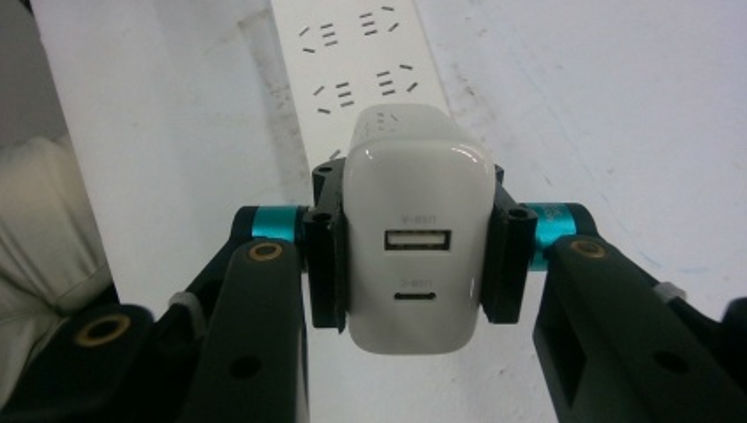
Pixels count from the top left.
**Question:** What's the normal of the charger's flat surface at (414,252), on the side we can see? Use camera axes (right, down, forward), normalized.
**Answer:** [-0.08, 0.42, -0.90]

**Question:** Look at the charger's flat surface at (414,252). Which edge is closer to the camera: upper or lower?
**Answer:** upper

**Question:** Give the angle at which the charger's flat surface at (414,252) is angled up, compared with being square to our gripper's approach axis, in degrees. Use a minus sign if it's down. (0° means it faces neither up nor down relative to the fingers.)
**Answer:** -7

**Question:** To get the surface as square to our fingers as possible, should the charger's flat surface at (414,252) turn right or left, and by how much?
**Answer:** turn it 5 degrees right

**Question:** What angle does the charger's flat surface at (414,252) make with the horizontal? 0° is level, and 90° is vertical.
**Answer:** 36 degrees

